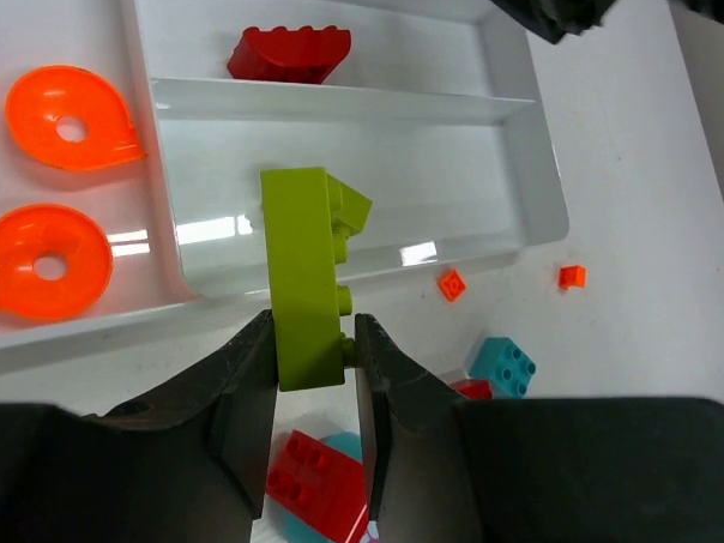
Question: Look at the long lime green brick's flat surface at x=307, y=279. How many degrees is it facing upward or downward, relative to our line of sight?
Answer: downward by 2 degrees

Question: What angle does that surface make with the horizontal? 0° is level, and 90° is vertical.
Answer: 26 degrees

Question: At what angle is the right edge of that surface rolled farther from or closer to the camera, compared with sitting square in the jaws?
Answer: farther from the camera by 4 degrees

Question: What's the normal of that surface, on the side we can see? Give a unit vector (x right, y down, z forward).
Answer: (0.11, 0.01, -0.99)

